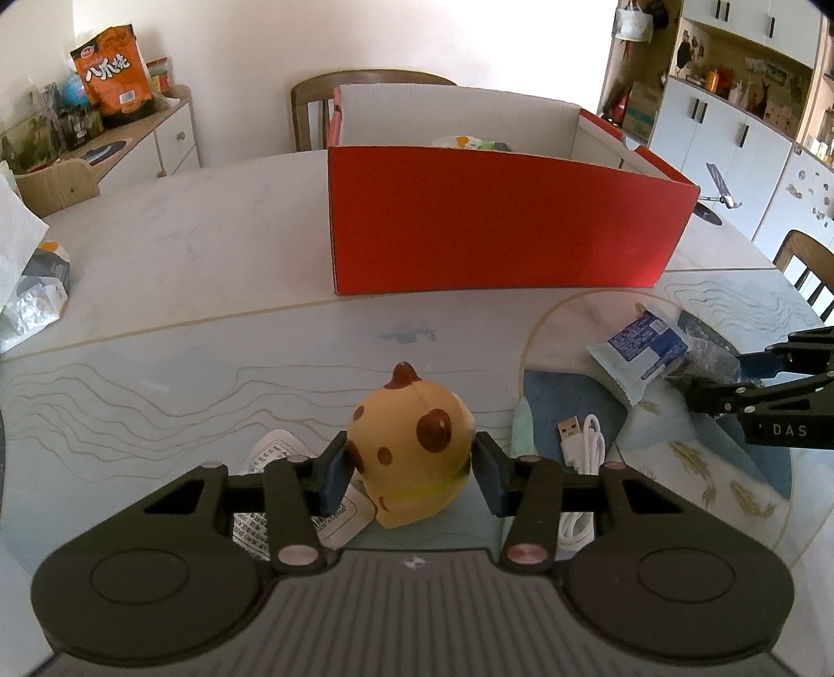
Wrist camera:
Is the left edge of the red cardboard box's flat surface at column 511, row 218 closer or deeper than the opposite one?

Closer

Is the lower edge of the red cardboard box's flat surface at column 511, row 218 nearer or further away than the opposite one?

Further away

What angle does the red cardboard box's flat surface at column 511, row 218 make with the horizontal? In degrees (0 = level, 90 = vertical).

87°

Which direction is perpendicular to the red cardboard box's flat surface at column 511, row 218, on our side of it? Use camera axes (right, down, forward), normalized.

[0.15, 0.76, -0.63]

